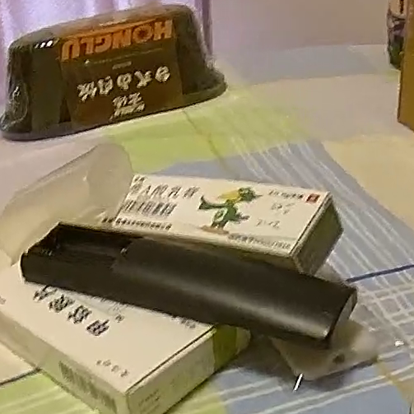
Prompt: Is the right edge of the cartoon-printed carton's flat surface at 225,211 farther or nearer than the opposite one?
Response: nearer

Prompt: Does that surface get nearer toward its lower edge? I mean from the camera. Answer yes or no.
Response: yes

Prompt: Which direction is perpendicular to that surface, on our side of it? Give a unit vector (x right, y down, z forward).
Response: x=-0.42, y=-0.69, z=-0.60

